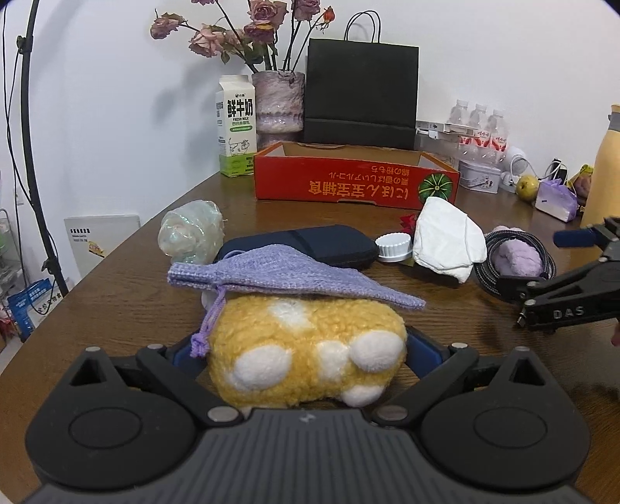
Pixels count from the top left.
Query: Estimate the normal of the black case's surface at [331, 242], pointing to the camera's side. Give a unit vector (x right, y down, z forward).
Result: x=0.09, y=-0.87, z=-0.49
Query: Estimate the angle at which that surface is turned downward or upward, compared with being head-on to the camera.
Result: upward by 63 deg
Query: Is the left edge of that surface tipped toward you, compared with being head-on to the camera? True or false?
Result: true
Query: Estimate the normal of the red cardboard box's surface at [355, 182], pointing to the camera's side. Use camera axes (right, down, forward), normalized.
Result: x=-0.08, y=0.49, z=-0.87
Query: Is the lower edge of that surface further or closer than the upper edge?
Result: further
